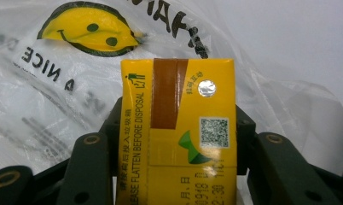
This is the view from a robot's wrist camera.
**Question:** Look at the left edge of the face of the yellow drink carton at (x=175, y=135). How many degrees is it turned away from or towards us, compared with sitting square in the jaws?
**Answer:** 3° away

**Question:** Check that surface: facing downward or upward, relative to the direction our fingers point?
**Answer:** up

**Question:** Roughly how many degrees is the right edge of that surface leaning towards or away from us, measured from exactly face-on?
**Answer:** 2° away

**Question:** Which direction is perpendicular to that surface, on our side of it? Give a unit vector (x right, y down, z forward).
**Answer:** x=0.01, y=-0.14, z=-0.99

